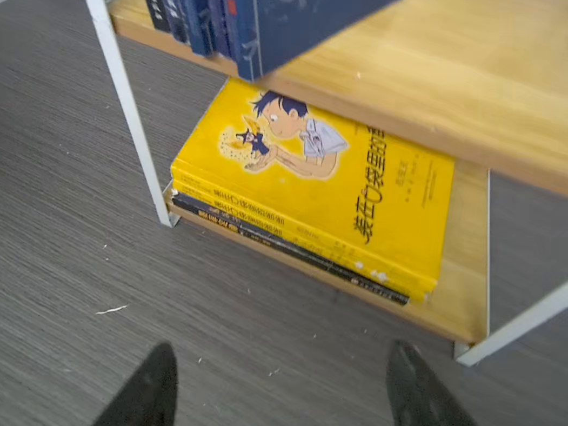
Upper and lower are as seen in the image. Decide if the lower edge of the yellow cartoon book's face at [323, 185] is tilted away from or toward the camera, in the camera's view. toward
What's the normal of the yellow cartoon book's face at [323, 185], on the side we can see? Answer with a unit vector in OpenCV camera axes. x=0.07, y=-0.45, z=-0.89
